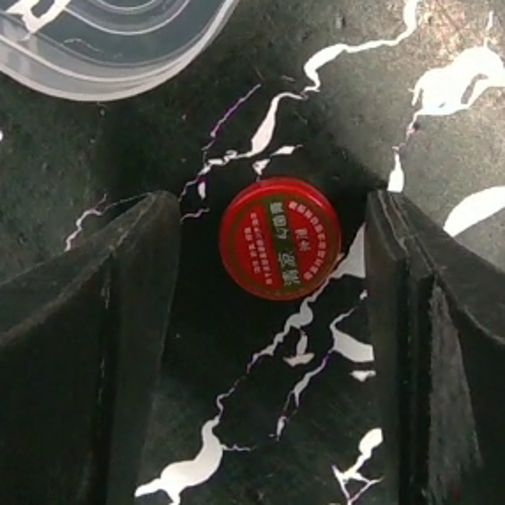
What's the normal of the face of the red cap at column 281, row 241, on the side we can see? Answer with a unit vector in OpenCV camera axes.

[-0.06, 0.35, -0.94]

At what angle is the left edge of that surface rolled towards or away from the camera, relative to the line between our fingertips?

away by 1°

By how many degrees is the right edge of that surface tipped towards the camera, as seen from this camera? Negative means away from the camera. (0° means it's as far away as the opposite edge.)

1

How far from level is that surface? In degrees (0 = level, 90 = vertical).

1°

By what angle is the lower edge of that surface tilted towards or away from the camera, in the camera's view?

away by 19°

